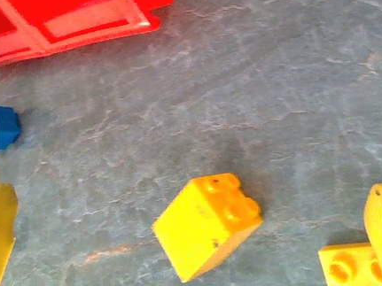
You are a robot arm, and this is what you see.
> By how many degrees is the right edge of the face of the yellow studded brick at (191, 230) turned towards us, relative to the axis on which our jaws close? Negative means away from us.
39
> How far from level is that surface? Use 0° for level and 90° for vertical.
0°
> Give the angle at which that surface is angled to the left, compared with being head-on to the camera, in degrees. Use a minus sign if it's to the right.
40
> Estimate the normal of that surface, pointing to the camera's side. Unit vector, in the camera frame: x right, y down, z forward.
[-0.63, 0.02, -0.78]
